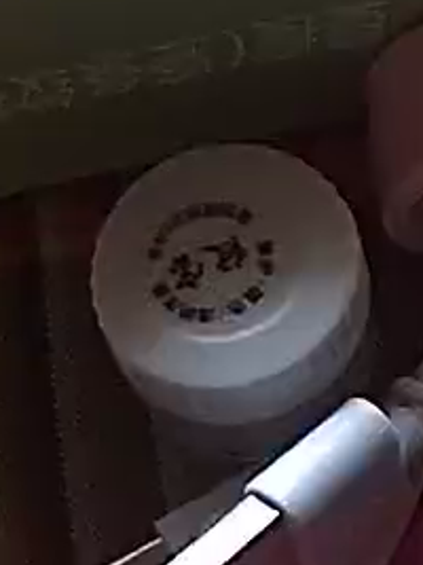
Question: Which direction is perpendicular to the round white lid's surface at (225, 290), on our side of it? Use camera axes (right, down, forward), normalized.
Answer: [-0.19, -0.45, -0.87]

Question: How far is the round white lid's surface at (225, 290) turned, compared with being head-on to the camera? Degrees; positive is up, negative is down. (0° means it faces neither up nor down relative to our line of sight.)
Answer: 27

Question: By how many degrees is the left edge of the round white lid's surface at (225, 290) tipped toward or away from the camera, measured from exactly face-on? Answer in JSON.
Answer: {"direction": "away", "degrees": 12}

